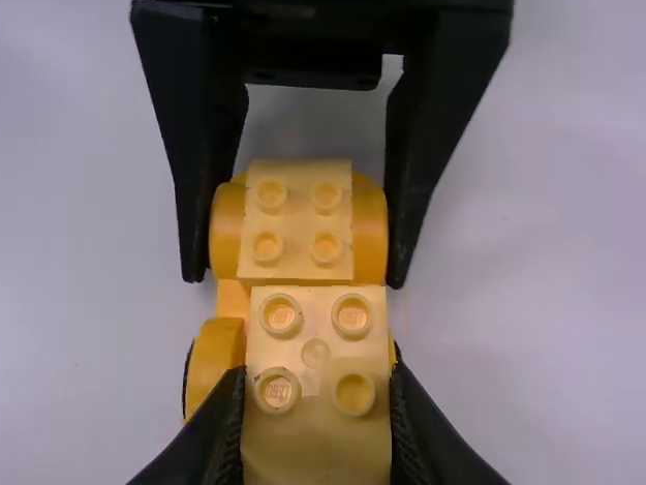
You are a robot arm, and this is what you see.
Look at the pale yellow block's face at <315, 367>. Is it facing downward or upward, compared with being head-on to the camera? Up
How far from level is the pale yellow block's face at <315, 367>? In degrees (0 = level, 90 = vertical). 5°
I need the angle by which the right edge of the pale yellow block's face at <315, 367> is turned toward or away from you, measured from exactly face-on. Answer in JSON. {"direction": "toward", "degrees": 1}
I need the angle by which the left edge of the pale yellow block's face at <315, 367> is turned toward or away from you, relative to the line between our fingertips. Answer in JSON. {"direction": "none", "degrees": 0}
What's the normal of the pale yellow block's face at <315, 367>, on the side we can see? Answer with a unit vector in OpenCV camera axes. x=0.01, y=-0.49, z=-0.87
